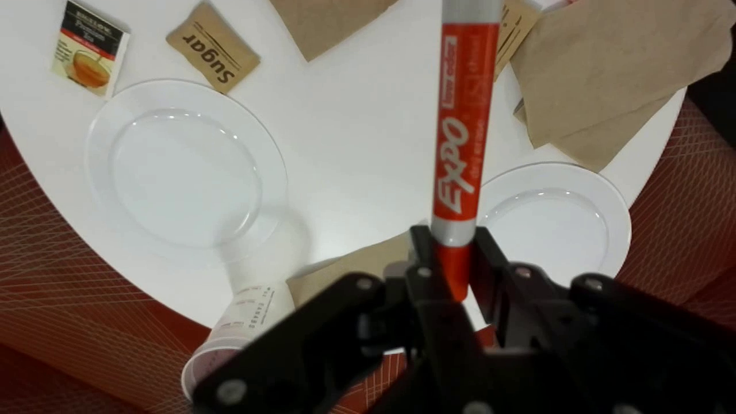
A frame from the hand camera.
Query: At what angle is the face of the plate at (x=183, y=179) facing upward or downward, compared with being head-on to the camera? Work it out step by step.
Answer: Normal (right, down, forward): (0.01, 0.41, -0.91)
Result: 22 degrees downward
